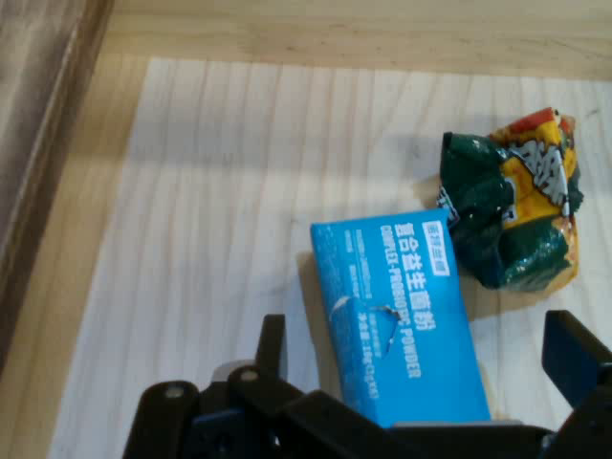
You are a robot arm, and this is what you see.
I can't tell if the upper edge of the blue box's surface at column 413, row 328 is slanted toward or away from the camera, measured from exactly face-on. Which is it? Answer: Away.
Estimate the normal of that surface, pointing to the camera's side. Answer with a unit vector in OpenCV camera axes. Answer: (-0.03, -0.39, -0.92)
